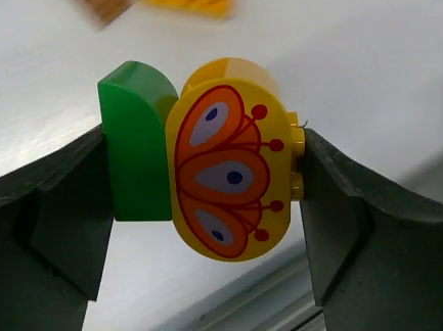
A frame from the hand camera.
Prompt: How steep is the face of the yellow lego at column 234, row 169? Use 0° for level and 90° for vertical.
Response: 24°

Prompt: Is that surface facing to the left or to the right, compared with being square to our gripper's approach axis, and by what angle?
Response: To the left by 4°

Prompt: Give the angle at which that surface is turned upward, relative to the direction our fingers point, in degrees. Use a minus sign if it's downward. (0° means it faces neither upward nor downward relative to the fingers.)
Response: 38

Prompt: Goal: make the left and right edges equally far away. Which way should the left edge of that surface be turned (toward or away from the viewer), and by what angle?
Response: Turn it toward the viewer by 2°

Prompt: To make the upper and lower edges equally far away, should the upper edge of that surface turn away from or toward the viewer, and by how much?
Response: Turn it away from the viewer by 23°

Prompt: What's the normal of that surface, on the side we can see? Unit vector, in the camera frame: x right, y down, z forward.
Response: x=-0.07, y=0.39, z=-0.92

